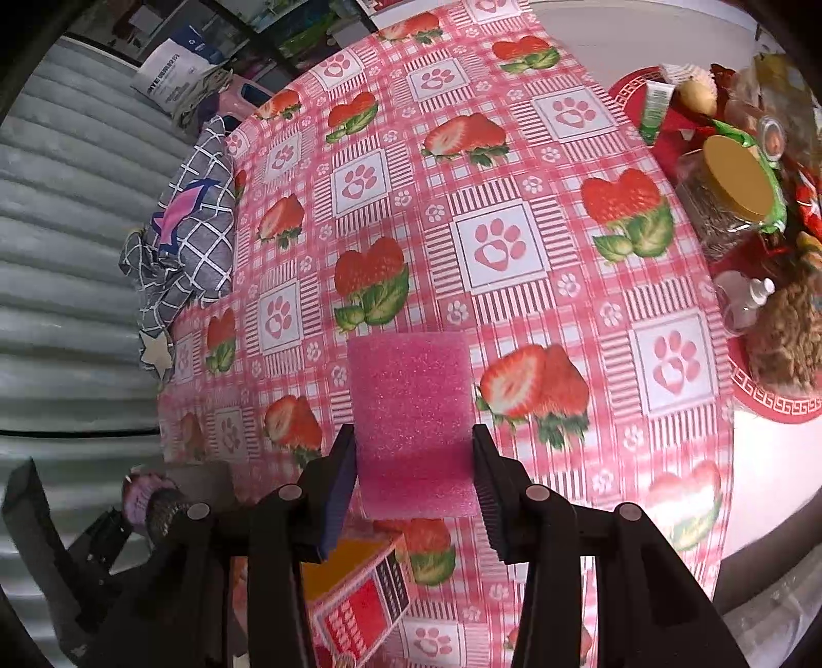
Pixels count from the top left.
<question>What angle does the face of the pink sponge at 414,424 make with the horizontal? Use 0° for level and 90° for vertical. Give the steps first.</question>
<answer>Normal (right, down, forward): [-0.04, -0.08, -1.00]
Up: [-0.38, -0.07, -0.92]
Result: 20°</answer>
